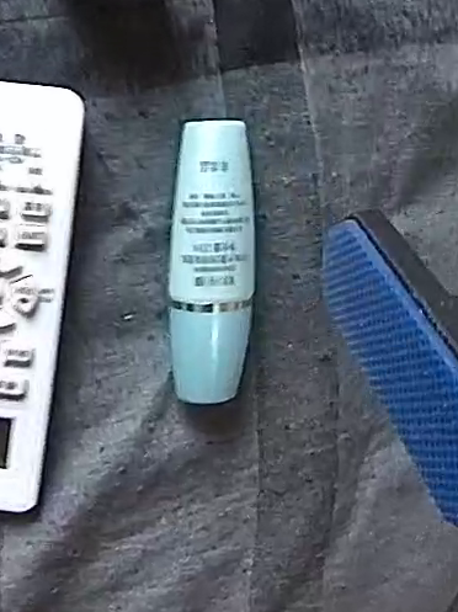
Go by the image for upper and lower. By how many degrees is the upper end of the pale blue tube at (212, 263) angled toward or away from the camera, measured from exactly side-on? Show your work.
Ends: upper (214, 119); lower (205, 407)
Axis, lower to upper (right, down, forward): [0.02, -0.99, -0.16]
Result: 6° toward
